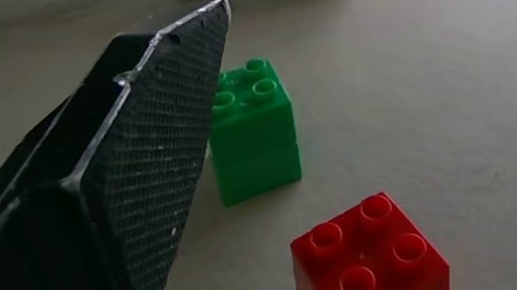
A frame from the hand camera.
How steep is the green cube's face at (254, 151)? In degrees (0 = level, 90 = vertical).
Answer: 87°
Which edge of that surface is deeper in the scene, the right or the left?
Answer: Right
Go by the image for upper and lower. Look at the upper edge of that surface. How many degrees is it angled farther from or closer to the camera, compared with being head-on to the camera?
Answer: 37° closer
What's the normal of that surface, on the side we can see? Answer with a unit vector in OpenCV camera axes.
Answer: (0.24, 0.57, -0.78)
